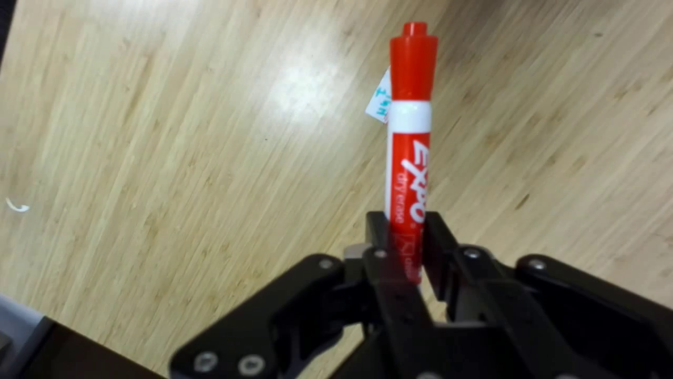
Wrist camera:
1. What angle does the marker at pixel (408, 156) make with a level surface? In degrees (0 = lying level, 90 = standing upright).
7°
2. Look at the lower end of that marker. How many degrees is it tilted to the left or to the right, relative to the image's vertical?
left by 1°
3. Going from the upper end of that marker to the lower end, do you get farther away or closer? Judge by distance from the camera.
farther away
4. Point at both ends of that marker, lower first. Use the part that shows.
(405, 282) and (411, 22)
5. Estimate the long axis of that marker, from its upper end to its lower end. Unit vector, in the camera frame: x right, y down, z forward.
(0.02, 0.97, 0.23)
